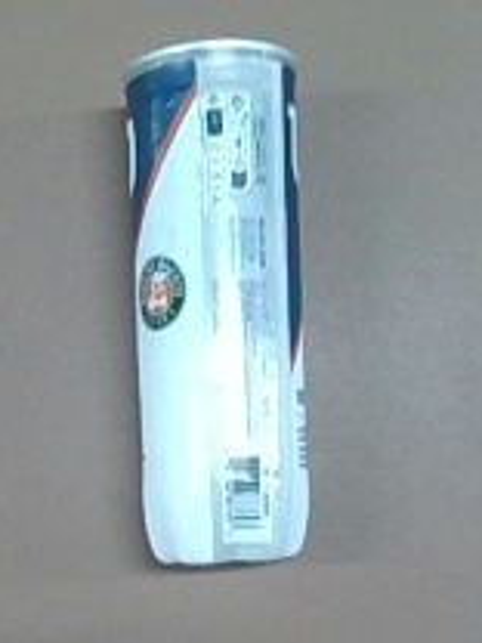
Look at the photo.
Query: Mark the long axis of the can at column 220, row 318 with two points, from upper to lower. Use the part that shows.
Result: column 202, row 41 and column 235, row 563
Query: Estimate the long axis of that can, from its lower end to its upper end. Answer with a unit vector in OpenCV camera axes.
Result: (-0.07, -0.99, 0.12)
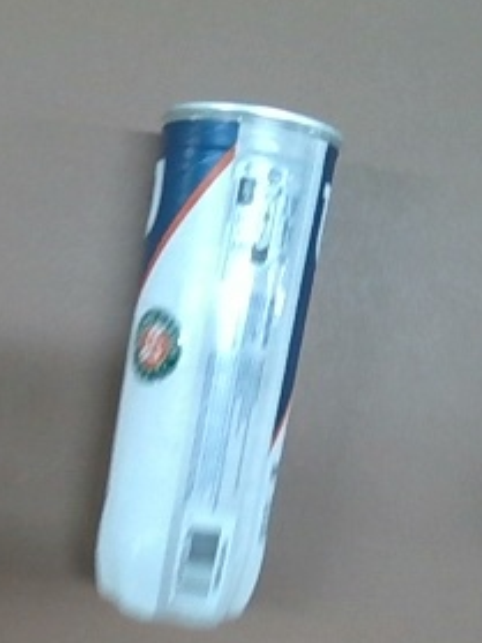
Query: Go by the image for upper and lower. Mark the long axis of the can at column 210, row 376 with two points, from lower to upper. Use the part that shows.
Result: column 172, row 623 and column 252, row 104
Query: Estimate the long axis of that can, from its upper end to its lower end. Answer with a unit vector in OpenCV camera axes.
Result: (-0.15, 0.99, 0.01)
